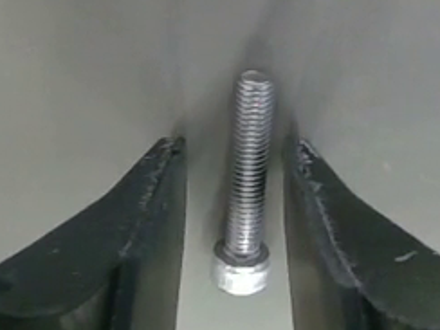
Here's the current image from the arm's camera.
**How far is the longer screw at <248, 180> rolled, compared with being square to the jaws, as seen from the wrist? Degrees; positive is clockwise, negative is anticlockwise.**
4

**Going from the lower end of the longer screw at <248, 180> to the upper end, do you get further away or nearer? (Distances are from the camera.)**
nearer

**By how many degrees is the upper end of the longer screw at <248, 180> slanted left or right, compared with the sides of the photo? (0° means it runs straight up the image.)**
right by 4 degrees

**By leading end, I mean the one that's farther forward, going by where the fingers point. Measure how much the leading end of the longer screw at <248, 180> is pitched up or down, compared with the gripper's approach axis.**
up by 61 degrees

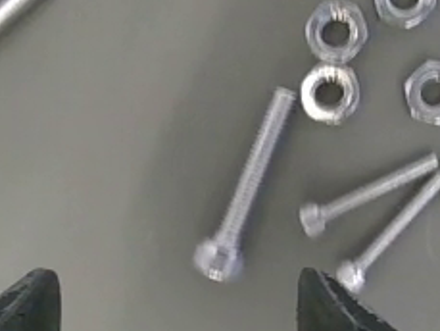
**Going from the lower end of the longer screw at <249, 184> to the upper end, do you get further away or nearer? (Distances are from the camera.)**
nearer

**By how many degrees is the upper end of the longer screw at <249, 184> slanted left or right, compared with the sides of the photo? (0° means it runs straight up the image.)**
right by 22 degrees

